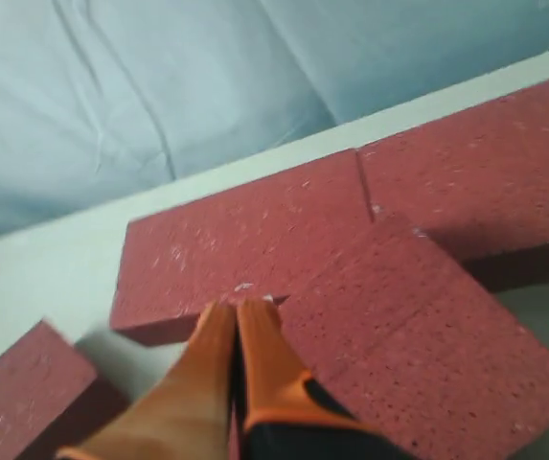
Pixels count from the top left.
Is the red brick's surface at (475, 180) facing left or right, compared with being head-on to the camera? Left
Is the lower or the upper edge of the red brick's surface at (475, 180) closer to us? Lower
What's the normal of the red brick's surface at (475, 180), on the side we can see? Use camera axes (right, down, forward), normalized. [-0.42, -0.51, -0.75]
